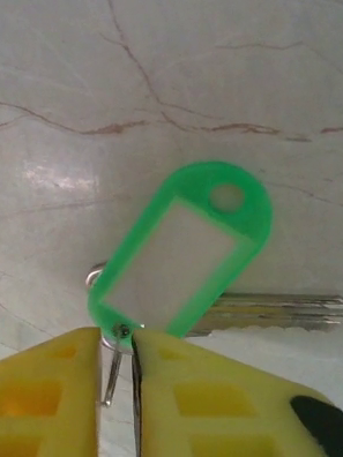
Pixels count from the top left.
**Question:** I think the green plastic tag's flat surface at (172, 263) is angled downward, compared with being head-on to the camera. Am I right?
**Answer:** yes

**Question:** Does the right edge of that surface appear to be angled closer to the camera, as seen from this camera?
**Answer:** yes

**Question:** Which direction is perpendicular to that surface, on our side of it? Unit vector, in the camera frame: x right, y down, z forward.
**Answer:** x=-0.18, y=0.46, z=-0.87

